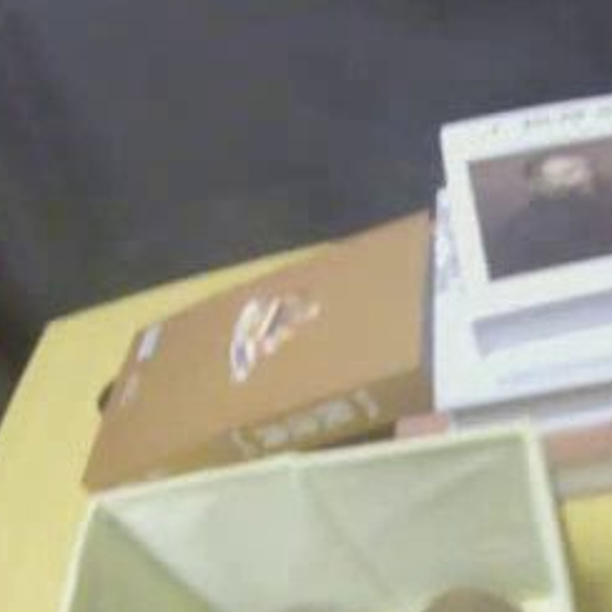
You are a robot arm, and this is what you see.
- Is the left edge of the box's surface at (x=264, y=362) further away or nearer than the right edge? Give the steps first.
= Normal (right, down, forward): x=-0.49, y=-0.71, z=-0.50
Result: further away
